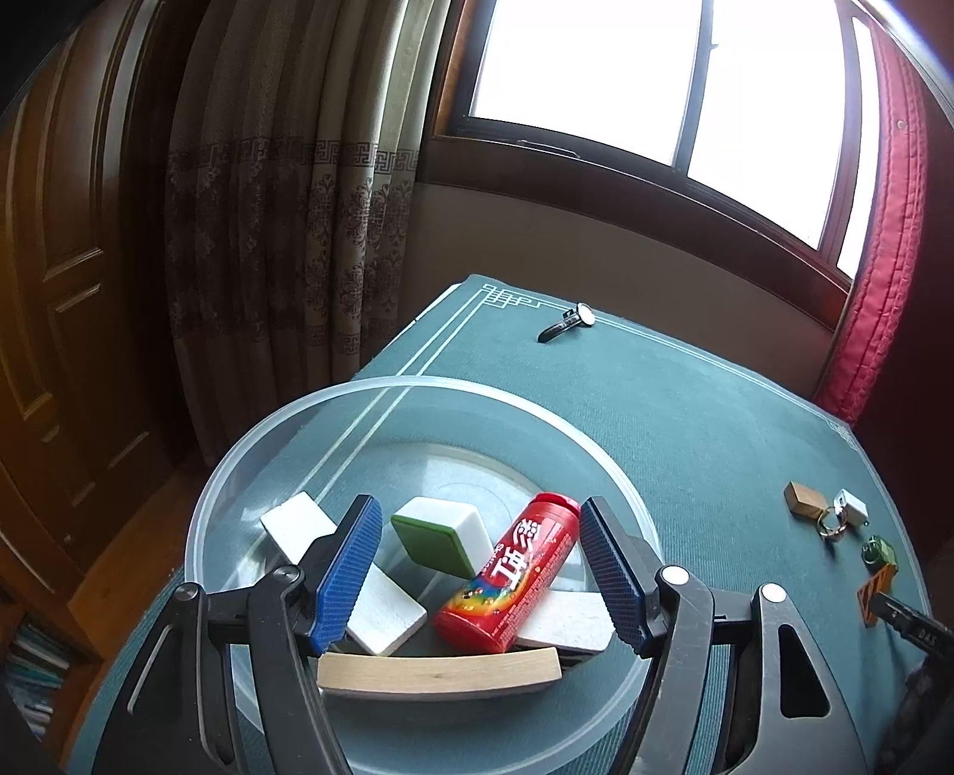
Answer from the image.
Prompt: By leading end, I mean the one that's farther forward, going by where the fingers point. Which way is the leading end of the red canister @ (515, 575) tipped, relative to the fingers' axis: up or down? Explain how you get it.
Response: Ends: upper (566, 495); lower (460, 650)
Axis, lower to upper (right, down, forward): (0.54, -0.39, 0.75)
Fingers: (-0.01, -0.22, 0.97)
Result: Up.

